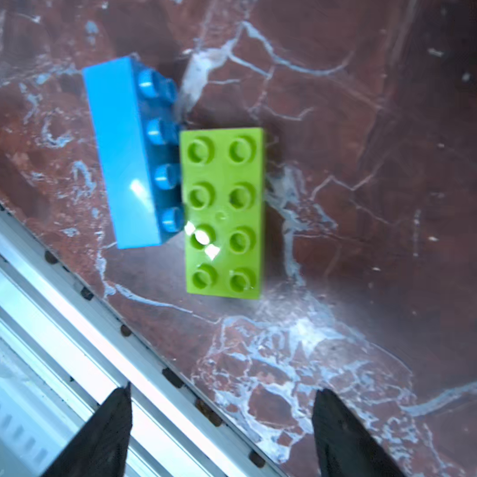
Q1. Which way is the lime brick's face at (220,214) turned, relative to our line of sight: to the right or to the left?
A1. To the left.

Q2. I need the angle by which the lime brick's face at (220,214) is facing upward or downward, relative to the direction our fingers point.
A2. 13° upward.

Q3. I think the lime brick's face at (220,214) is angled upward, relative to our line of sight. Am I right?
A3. No.

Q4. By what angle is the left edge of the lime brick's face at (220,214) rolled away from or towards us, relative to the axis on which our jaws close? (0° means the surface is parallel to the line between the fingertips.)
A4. 13° away from us.

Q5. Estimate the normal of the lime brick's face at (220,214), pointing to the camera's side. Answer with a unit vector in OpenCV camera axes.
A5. x=-0.15, y=0.25, z=-0.96

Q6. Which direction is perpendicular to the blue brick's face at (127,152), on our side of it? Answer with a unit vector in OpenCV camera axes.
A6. x=-0.16, y=0.27, z=-0.95

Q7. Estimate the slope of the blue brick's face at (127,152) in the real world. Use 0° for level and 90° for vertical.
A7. 2°.

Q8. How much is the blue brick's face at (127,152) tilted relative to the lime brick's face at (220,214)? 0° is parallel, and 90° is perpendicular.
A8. 2°.

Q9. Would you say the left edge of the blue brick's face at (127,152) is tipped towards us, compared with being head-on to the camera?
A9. No.

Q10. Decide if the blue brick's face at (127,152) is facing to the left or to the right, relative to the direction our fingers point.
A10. To the left.

